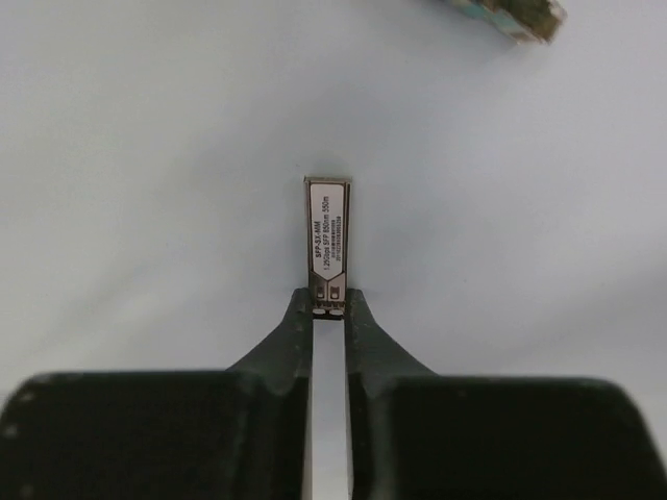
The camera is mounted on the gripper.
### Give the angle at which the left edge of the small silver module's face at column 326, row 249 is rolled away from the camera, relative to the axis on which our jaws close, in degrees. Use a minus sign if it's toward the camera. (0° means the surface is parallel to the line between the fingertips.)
4

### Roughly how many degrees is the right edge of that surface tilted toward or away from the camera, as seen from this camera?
toward by 6°

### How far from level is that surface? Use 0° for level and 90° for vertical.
3°

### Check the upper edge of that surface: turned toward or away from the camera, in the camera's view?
toward

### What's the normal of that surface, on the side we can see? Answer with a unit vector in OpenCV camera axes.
[-0.07, 0.57, -0.82]

